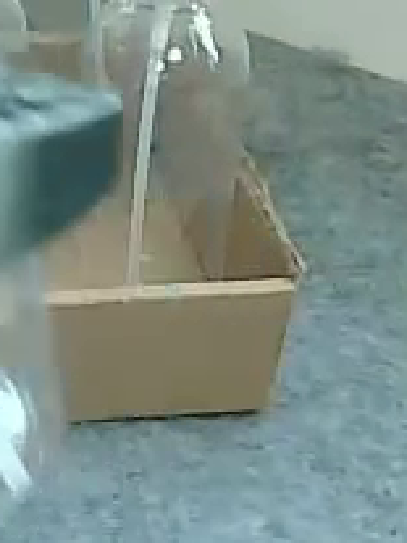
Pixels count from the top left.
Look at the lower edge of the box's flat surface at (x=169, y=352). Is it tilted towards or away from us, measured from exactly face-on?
Away
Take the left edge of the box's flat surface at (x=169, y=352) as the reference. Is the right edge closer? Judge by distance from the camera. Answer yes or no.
No
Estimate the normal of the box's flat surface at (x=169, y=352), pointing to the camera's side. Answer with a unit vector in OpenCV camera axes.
x=0.23, y=0.60, z=-0.77
